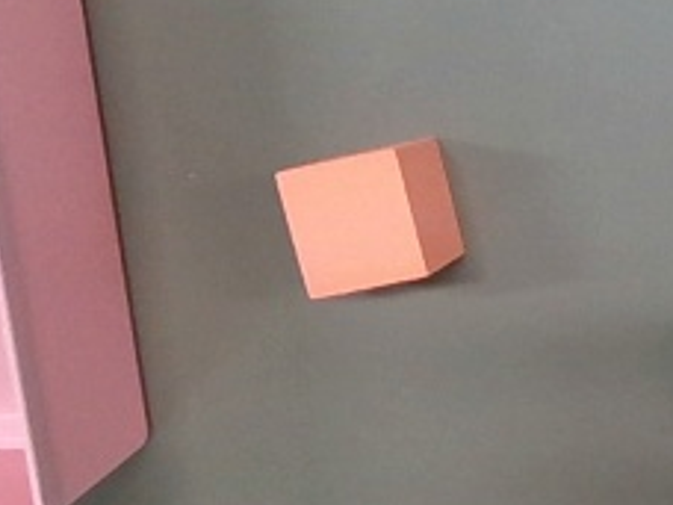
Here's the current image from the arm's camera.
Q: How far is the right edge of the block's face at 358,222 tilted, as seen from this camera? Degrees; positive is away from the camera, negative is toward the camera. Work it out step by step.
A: Normal (right, down, forward): (-0.35, 0.14, -0.93)
Result: -19
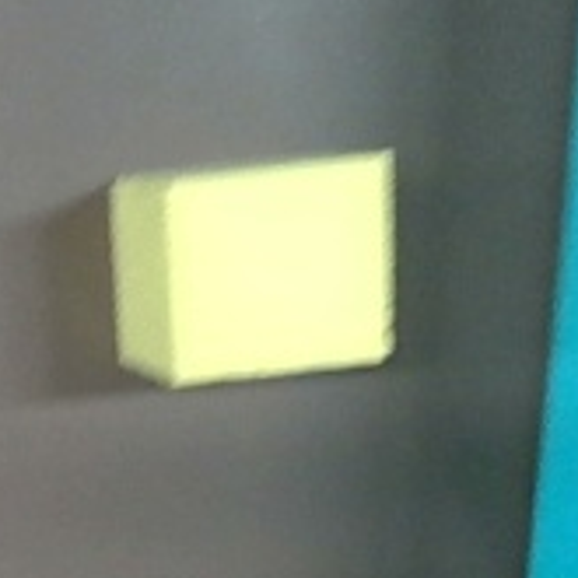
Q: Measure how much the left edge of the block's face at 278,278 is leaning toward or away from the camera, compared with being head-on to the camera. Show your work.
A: Normal (right, down, forward): (0.37, 0.12, -0.92)
Result: 22 deg toward
